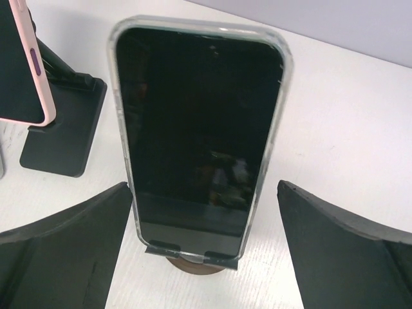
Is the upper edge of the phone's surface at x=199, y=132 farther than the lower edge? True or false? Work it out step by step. Normal (right, down, forward): (-0.11, 0.61, -0.78)
Result: false
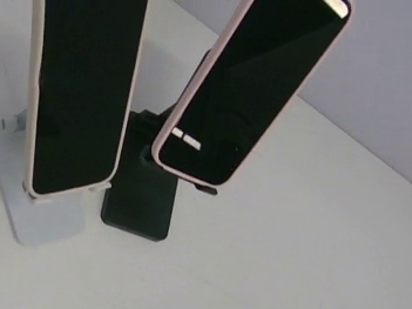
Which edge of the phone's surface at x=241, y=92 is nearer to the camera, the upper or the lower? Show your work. Normal (right, down, forward): (0.32, 0.44, -0.84)
Result: the upper edge
